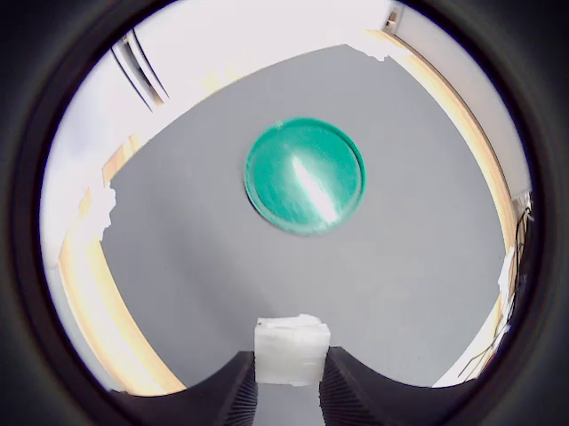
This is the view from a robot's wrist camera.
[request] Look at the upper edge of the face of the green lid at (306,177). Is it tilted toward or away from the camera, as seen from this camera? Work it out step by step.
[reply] Normal (right, down, forward): [0.01, -0.18, -0.98]
Result: away
